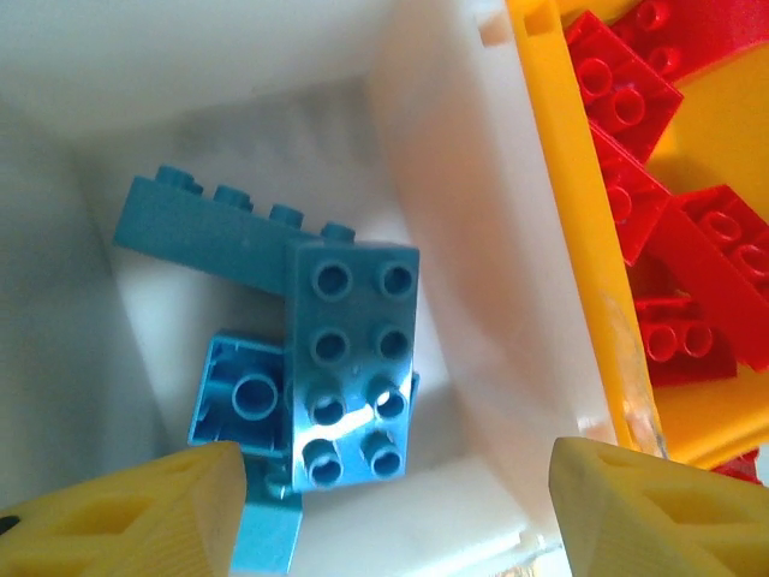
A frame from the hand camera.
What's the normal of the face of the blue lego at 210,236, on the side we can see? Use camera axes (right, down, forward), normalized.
[0.15, 0.05, -0.99]
